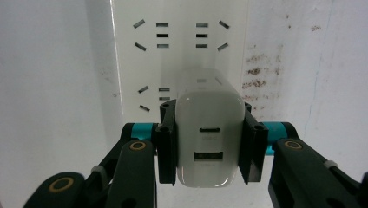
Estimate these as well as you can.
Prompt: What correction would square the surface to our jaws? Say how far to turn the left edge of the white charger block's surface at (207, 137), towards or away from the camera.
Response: Turn it away from the camera by 2 degrees

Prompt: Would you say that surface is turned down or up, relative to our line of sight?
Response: Down

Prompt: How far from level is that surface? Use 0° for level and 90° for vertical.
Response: 3 degrees

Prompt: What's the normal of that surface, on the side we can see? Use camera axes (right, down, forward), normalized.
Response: (0.05, 0.31, -0.95)

